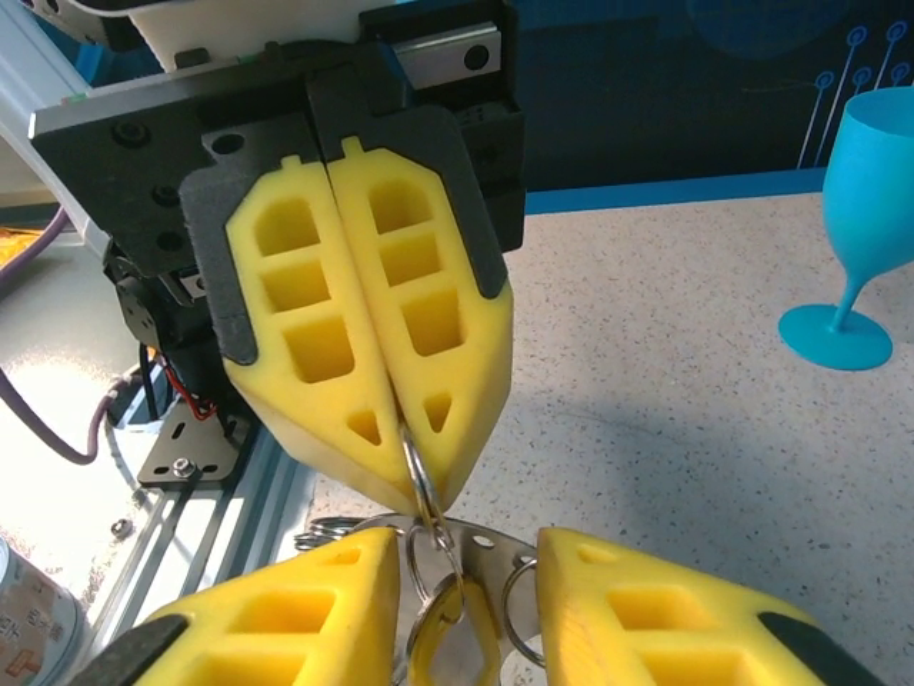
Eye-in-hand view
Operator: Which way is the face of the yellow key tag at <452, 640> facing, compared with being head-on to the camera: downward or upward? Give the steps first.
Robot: Normal (right, down, forward): x=0.46, y=0.15, z=-0.88
Result: down
